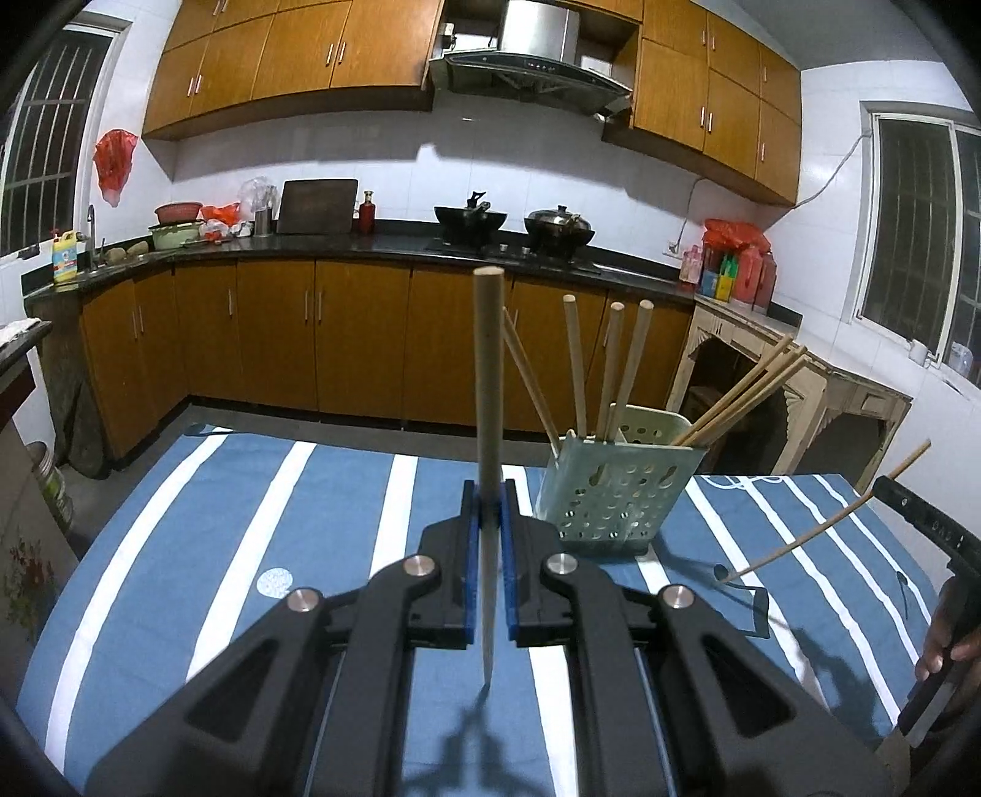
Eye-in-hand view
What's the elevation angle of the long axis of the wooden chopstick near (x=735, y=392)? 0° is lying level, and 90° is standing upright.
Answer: 66°
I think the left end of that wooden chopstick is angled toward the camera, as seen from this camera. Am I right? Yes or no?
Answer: no
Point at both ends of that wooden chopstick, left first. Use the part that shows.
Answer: (x=674, y=446) and (x=792, y=335)
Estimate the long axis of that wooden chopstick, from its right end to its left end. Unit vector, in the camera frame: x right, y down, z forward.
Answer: (-0.41, 0.62, 0.67)
